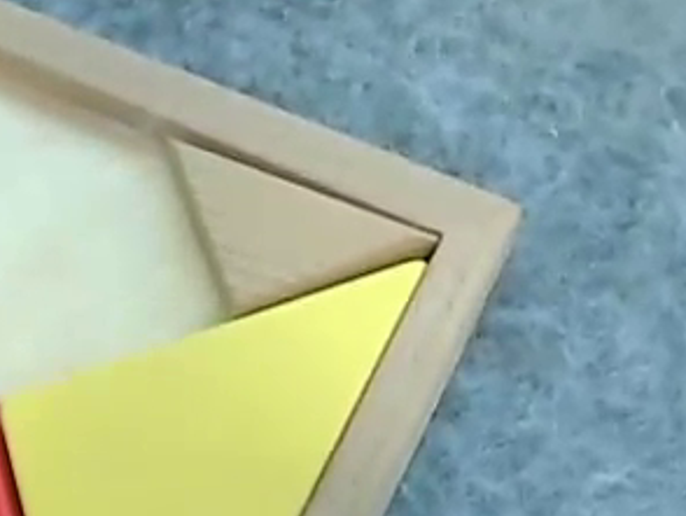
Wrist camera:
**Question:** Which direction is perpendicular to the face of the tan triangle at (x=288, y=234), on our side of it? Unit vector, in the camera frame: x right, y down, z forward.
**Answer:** x=-0.09, y=-0.44, z=-0.89

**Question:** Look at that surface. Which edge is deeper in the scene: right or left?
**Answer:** the left edge

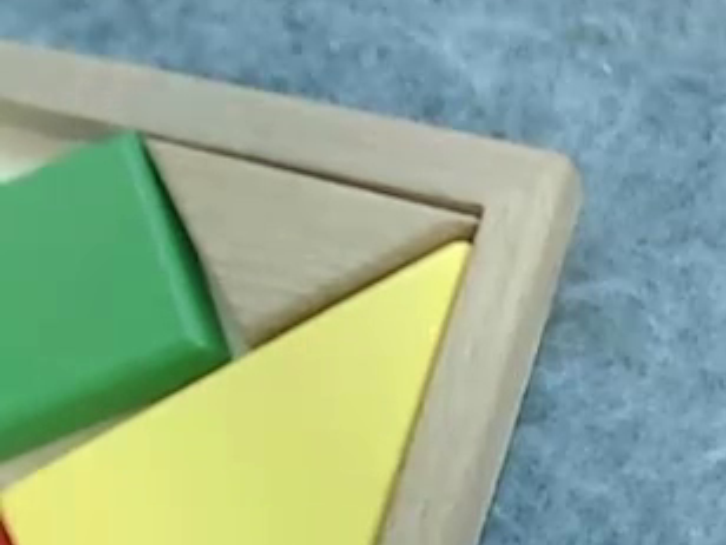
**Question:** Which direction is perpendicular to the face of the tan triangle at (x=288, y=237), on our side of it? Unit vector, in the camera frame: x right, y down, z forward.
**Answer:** x=-0.36, y=-0.43, z=-0.83

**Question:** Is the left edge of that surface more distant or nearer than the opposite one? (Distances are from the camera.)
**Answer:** more distant

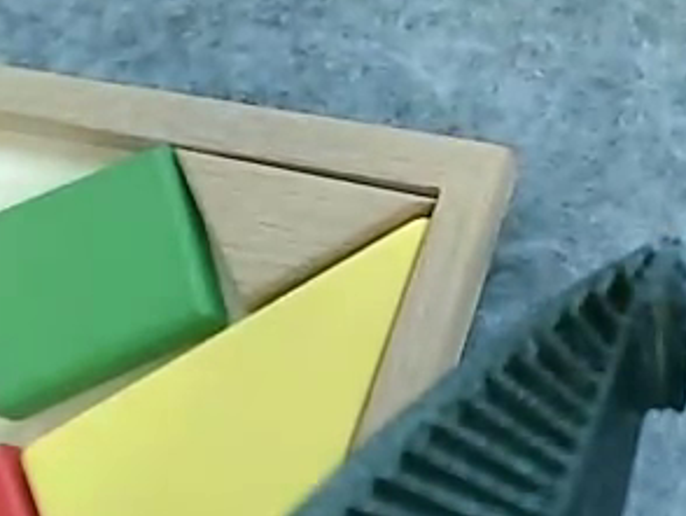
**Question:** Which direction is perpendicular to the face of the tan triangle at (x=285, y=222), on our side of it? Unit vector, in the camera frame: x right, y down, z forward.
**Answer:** x=-0.35, y=-0.35, z=-0.87

